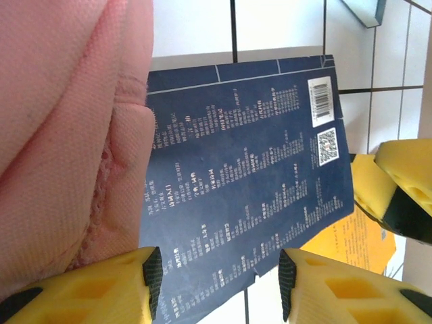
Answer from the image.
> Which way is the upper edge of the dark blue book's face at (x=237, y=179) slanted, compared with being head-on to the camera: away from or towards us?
towards
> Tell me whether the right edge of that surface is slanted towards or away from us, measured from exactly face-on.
away
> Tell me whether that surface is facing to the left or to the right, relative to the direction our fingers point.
right
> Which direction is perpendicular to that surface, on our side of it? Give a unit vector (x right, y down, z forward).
(0.60, 0.07, -0.80)
